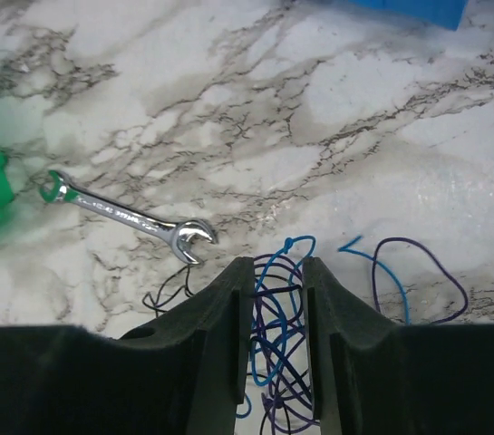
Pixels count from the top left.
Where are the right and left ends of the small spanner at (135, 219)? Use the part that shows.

(213, 249) and (42, 183)

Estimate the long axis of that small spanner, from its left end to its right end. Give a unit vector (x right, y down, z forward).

[0.88, 0.31, -0.38]

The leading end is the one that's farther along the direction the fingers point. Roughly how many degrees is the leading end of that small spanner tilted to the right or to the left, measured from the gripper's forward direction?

66 degrees to the left.

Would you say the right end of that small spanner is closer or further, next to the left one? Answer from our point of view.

Closer.

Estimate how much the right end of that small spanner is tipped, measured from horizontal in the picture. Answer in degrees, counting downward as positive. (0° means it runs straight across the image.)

21

